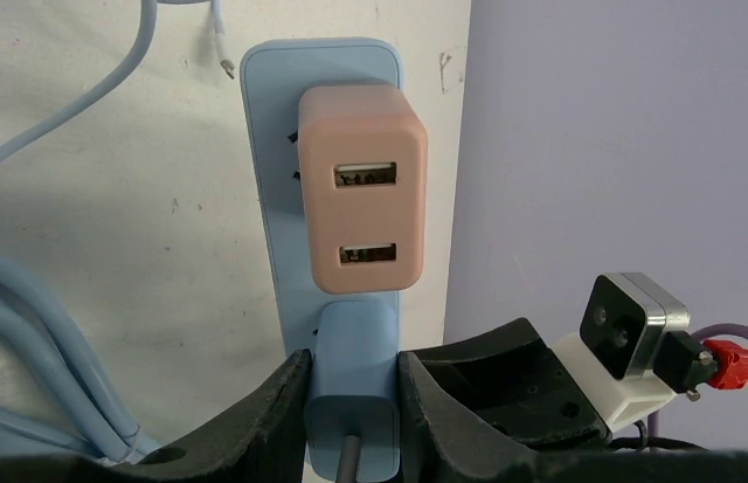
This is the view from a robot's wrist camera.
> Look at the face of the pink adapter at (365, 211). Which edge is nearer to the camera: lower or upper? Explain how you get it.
Normal (right, down, forward): (0.09, 0.39, -0.92)
Result: upper
